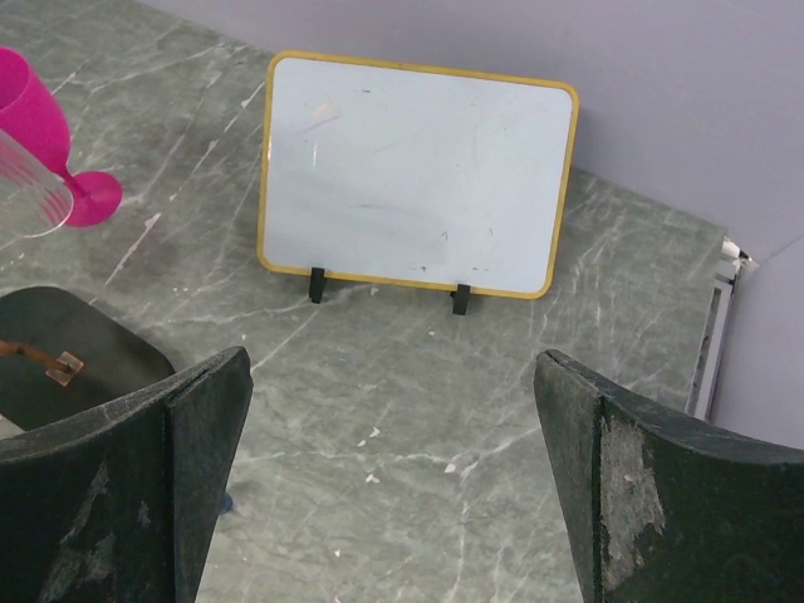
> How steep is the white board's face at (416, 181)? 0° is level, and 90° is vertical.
33°
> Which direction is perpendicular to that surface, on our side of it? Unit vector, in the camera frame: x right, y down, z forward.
(-0.02, 0.19, -0.98)
